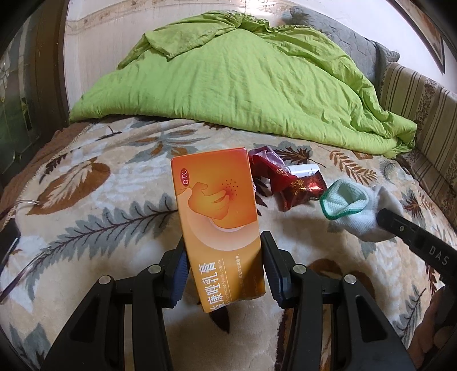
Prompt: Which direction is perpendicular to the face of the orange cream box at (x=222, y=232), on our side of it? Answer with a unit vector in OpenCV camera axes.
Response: x=0.22, y=-0.11, z=-0.97

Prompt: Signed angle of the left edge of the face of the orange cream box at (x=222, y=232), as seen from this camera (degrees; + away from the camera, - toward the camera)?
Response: -11

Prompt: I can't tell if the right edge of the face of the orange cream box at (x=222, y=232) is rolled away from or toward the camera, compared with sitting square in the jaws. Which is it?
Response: Away

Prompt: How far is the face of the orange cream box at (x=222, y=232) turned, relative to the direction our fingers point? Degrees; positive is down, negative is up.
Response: -20

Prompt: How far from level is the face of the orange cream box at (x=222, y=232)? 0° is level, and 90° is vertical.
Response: 44°

